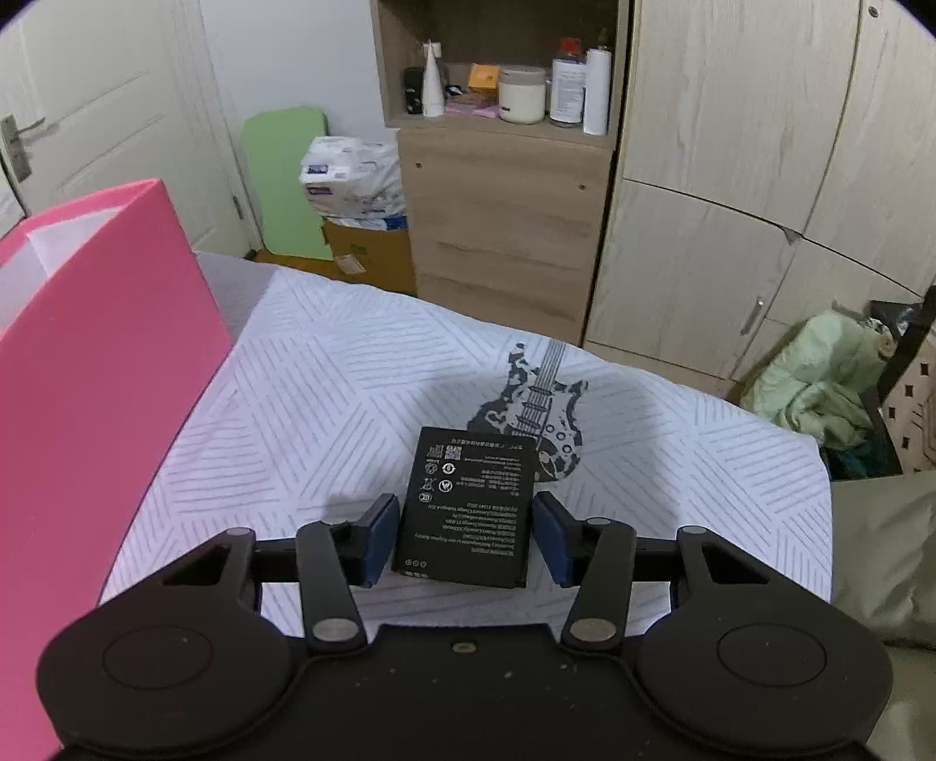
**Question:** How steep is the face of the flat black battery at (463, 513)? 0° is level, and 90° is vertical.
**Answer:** 8 degrees.

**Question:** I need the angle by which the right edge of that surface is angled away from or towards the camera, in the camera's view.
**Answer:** 5 degrees towards.

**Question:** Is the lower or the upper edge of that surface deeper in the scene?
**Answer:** Upper.

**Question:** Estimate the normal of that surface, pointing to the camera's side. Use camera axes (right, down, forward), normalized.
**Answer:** [-0.07, -0.54, -0.84]

